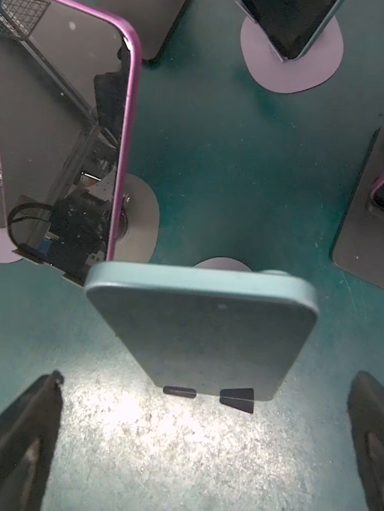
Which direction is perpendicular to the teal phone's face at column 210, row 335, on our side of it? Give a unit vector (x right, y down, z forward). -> x=-0.12, y=0.86, z=-0.49
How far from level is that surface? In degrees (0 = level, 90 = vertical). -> 60°
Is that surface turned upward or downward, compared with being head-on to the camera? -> Down
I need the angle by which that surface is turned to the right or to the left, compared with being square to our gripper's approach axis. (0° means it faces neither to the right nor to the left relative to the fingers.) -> Left by 7°
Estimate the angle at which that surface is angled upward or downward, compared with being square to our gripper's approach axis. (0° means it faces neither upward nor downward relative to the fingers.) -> Down by 25°
